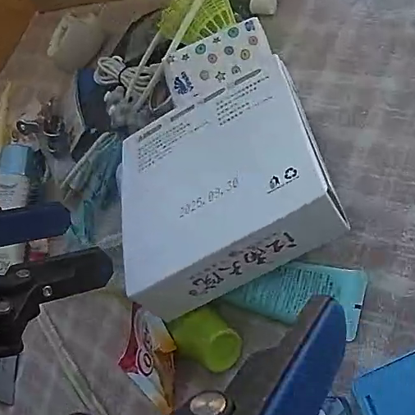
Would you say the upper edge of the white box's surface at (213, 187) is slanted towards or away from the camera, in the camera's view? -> Away from the camera
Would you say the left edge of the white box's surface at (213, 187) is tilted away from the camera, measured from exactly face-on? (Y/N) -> Y
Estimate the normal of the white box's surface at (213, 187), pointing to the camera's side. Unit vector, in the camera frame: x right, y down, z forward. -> (-0.52, -0.51, -0.68)
